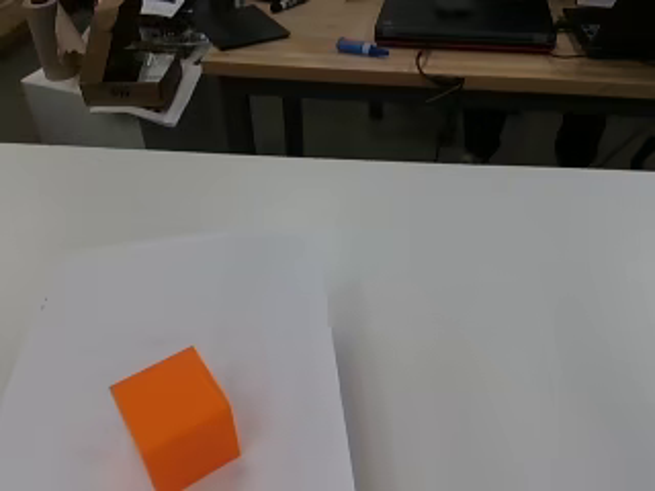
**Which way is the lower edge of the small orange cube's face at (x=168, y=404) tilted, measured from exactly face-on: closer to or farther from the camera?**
closer to the camera

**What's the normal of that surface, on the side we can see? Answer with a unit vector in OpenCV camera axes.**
x=-0.04, y=-0.73, z=-0.68

